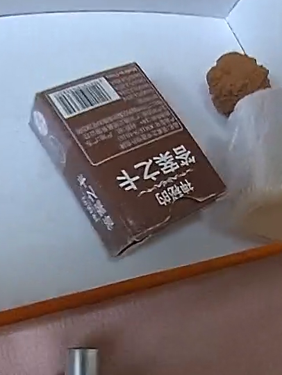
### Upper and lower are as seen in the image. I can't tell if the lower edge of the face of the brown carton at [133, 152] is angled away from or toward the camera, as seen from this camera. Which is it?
toward

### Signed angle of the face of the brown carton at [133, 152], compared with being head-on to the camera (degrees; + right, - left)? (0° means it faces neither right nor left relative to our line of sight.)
20

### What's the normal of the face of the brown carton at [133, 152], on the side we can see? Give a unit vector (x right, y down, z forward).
x=0.32, y=-0.40, z=-0.86

